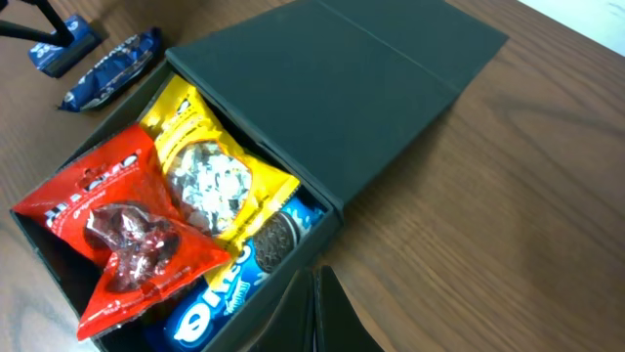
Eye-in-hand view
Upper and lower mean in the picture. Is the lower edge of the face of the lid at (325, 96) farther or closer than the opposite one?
Closer
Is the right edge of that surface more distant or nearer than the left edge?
More distant
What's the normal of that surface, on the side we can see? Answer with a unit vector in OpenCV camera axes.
[0.15, -0.55, -0.82]
